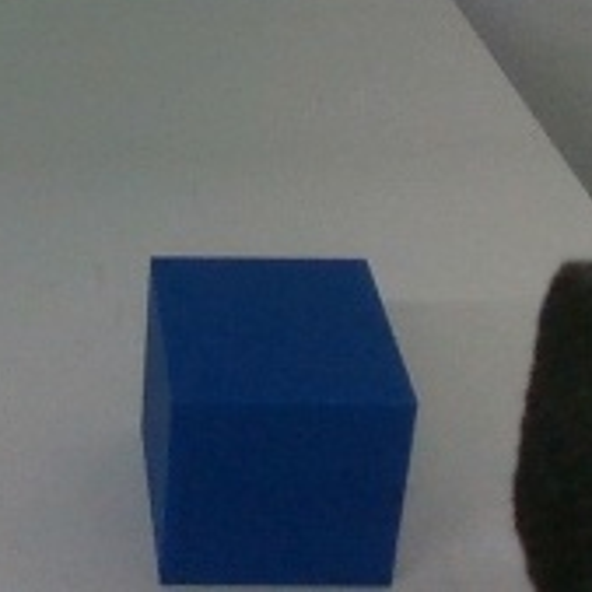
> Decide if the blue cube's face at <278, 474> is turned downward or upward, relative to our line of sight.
Down.
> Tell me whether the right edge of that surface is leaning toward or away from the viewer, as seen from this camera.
Away.
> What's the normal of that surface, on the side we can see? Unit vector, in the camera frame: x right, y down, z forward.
x=0.12, y=0.60, z=-0.79
